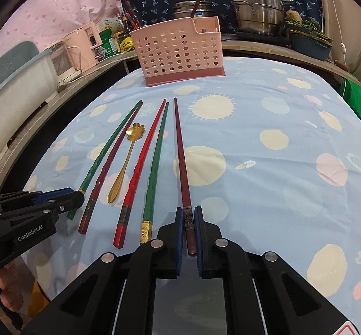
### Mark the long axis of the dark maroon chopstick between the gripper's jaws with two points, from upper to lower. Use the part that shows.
<175, 97> and <193, 256>

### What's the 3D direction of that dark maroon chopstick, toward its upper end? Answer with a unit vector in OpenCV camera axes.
x=-0.08, y=-0.75, z=0.66

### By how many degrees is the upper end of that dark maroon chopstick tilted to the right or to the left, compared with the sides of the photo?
7° to the left

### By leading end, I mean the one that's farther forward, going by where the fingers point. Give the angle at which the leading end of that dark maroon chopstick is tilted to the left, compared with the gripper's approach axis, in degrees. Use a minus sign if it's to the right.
8

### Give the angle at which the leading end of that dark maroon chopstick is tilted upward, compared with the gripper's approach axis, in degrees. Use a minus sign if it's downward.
36

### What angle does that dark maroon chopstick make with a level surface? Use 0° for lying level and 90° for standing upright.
1°

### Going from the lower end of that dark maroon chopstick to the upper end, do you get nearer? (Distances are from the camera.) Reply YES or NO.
NO

